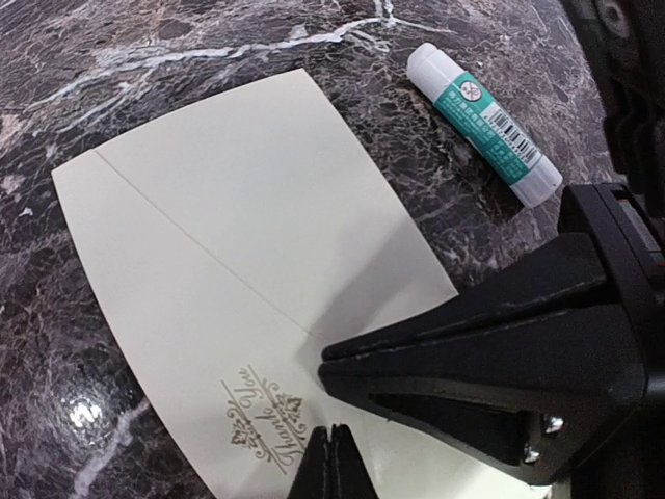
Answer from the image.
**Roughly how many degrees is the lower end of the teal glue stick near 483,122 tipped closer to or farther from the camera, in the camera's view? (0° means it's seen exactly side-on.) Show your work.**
Ends: lower 545,199; upper 413,52
Axis, upper to lower (right, down, forward): (0.67, 0.75, -0.02)
Result: 0 deg

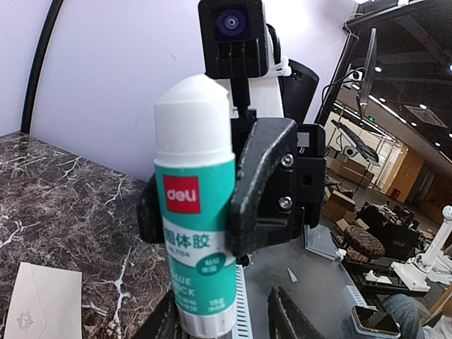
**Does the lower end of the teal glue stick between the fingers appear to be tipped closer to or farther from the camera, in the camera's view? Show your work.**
Ends: lower 208,338; upper 188,75
Axis, upper to lower (right, down, forward): (0.03, 0.98, 0.21)
Result: Farther

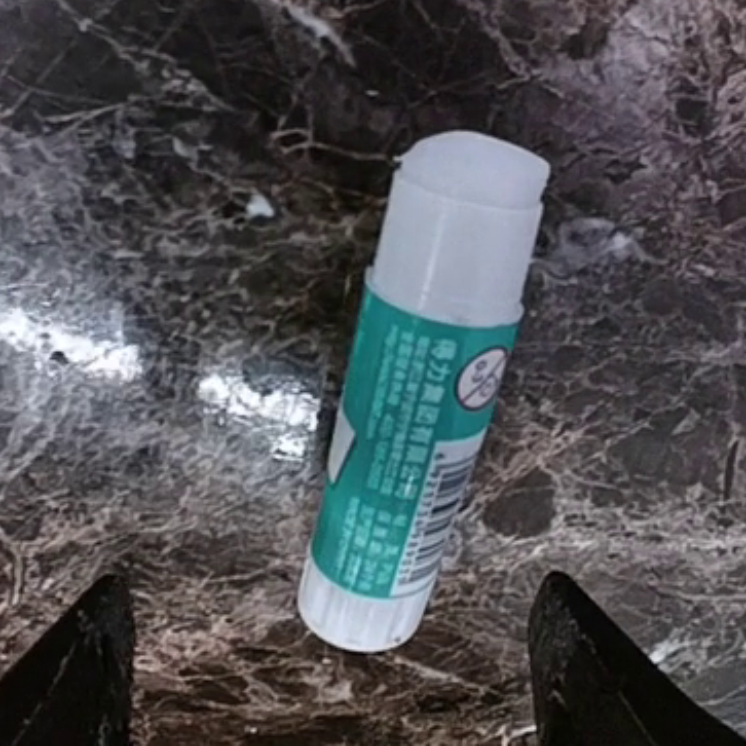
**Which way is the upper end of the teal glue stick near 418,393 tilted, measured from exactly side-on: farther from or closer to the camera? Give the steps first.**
Ends: upper 480,134; lower 346,648
Axis, lower to upper (right, down, forward): (0.20, -0.88, -0.43)
Result: Closer

